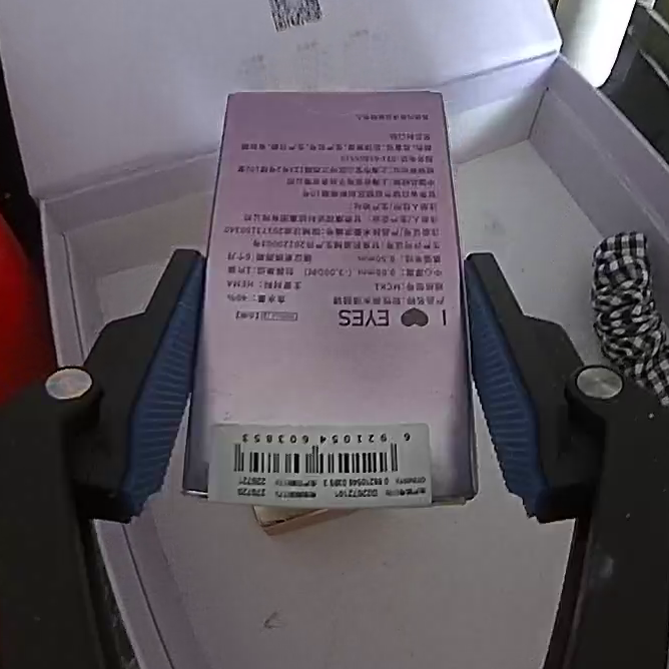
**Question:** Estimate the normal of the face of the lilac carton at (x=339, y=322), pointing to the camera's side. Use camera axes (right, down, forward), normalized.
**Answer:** (0.02, -0.30, -0.95)

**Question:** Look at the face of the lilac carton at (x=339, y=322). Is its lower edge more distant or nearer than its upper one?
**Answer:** nearer

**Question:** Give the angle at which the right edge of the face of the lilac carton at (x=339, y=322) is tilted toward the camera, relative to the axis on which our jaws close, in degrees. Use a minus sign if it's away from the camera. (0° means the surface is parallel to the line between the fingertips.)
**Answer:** 0

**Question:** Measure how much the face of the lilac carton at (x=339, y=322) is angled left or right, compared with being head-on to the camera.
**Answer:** 2° right

